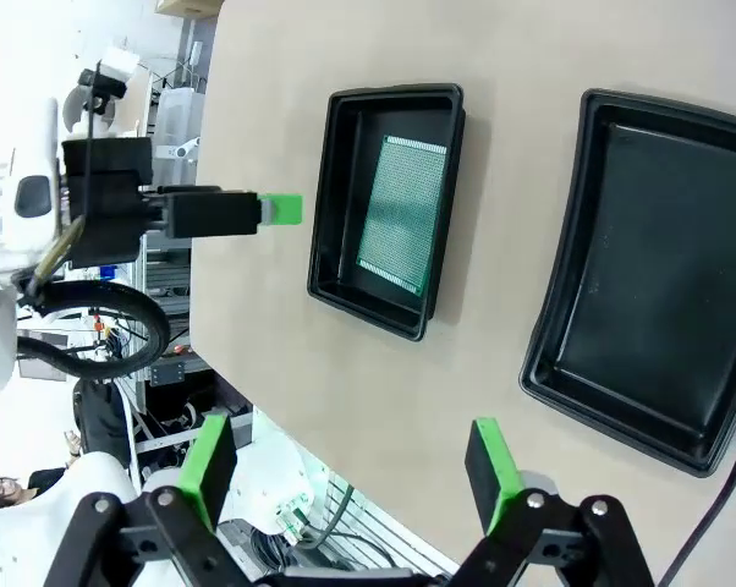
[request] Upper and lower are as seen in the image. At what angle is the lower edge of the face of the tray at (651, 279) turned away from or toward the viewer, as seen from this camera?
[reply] Away by 2 deg
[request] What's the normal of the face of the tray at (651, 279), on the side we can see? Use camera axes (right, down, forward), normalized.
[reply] x=-0.69, y=0.07, z=-0.72
